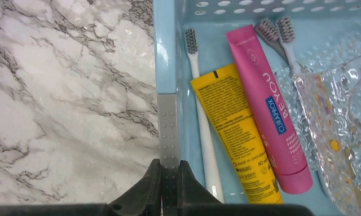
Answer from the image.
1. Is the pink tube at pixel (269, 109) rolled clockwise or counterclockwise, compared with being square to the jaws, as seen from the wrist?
CCW.
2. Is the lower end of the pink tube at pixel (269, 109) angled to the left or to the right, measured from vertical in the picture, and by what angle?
21° right.
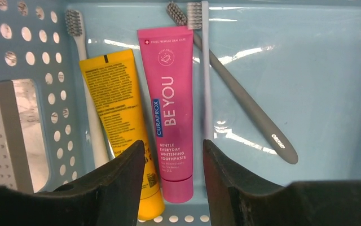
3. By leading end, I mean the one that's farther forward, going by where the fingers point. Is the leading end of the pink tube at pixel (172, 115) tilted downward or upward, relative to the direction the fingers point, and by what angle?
48° up.
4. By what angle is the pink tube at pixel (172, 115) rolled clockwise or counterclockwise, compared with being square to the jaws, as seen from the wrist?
4° CCW.
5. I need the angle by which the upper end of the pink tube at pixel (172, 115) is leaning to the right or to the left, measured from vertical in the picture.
4° left.
